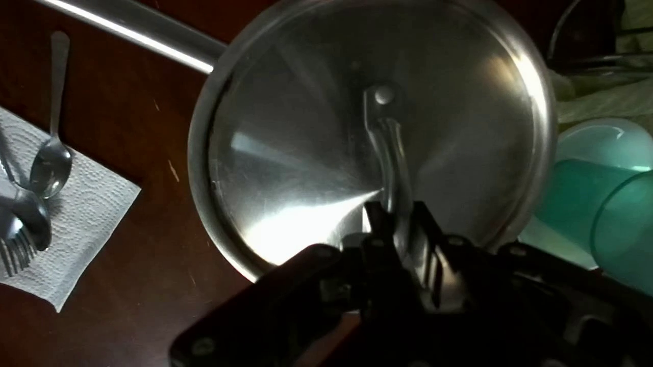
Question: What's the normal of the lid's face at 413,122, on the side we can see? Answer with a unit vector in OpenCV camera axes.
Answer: (0.05, 0.25, -0.97)

